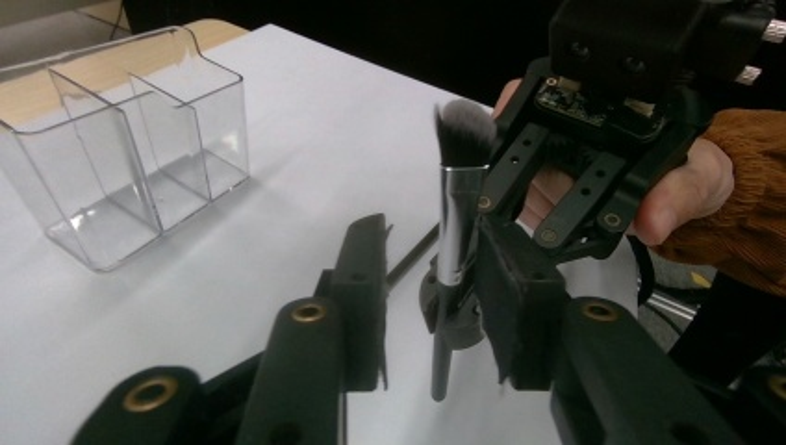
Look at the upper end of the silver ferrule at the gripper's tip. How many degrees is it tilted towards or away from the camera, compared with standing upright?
Towards by 2°.
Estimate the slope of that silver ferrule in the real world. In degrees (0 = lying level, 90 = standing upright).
77°.
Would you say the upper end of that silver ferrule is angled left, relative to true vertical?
Yes.
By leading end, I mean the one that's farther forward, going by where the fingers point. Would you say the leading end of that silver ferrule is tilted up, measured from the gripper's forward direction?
No.
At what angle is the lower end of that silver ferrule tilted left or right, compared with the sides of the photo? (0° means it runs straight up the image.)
Left by 7°.
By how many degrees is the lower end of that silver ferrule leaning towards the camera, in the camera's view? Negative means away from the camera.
-44
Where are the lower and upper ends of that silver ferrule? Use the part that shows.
(451, 285) and (465, 164)
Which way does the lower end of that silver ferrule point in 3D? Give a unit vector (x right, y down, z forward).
(0.03, 0.74, 0.68)
